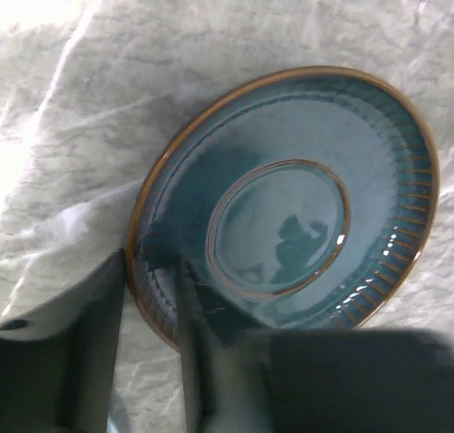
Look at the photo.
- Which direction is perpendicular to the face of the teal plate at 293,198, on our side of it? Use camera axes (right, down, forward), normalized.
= x=0.33, y=0.40, z=-0.86
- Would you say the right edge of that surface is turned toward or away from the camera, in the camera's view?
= Away.
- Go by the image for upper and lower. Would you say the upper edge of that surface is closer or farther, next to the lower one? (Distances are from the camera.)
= Closer.
